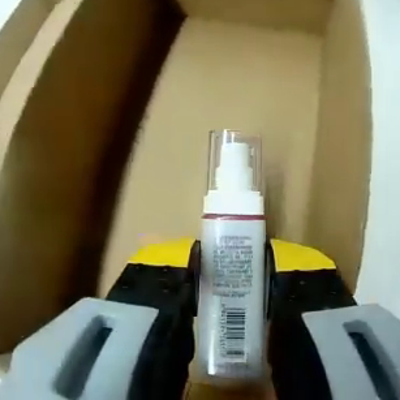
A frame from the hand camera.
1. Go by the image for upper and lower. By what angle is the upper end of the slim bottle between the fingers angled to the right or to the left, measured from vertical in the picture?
1 degree to the right
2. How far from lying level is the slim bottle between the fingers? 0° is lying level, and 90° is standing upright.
17 degrees
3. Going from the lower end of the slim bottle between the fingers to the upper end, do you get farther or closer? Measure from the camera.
farther
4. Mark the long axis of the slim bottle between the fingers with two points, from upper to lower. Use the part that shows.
<235, 130> and <230, 382>
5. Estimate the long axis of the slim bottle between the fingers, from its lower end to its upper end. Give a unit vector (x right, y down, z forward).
(0.08, -0.91, 0.40)
